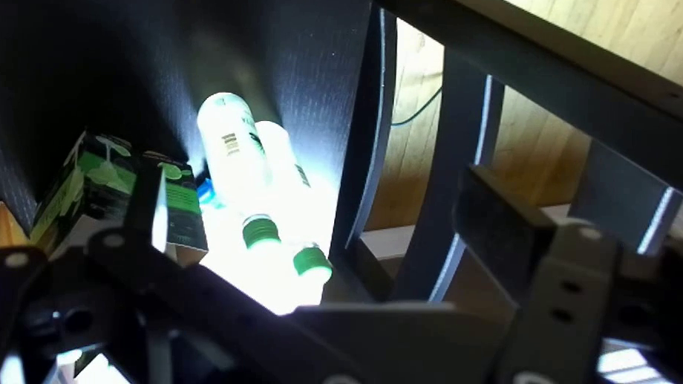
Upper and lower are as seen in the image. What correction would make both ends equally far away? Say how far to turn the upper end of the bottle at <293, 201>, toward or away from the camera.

turn it toward the camera by 39 deg

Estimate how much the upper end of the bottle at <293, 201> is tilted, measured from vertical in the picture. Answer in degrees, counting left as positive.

15

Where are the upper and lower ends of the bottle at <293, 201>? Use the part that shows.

<271, 118> and <316, 288>

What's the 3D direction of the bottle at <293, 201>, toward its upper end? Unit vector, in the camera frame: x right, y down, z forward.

[-0.25, -0.75, 0.62]

